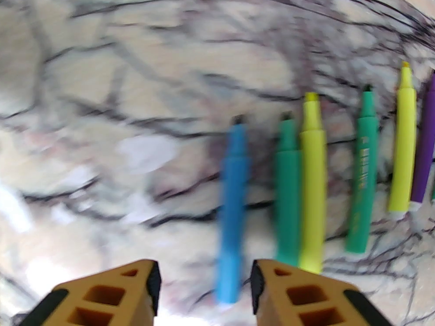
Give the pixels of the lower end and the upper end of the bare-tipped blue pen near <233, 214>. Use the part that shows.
<226, 305> and <237, 120>
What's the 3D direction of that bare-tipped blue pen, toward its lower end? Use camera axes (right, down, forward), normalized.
(-0.05, 0.99, -0.09)
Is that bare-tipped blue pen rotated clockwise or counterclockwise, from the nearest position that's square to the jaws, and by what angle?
5 degrees clockwise
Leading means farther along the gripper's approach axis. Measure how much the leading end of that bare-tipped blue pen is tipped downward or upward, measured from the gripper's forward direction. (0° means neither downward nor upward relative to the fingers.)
47 degrees upward
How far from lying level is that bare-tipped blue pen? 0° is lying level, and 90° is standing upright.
1 degree
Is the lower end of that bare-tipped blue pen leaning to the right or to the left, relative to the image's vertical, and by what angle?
4 degrees to the left
